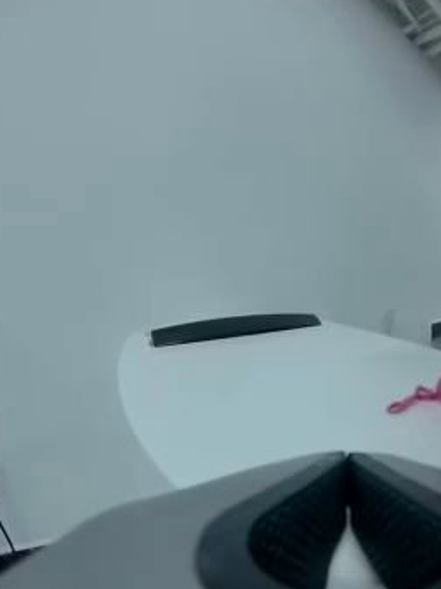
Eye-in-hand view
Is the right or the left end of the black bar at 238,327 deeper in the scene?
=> Right
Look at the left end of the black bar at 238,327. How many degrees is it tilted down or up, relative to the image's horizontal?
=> Down by 7°
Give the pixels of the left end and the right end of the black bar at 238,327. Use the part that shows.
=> 151,338 and 319,317
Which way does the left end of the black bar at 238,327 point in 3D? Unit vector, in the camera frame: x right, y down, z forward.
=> [-0.94, 0.05, -0.35]
